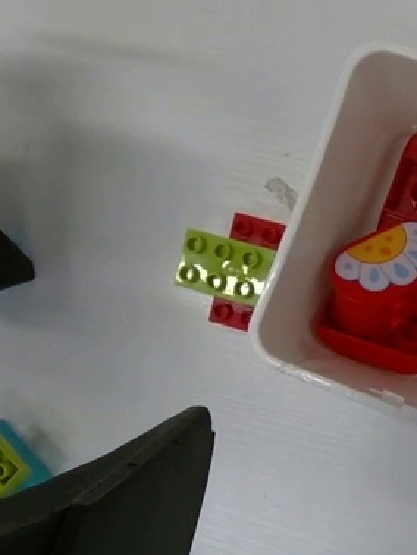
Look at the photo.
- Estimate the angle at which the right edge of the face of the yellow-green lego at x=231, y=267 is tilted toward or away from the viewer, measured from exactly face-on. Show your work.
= Normal (right, down, forward): x=-0.39, y=-0.09, z=-0.91
Result: 21° toward
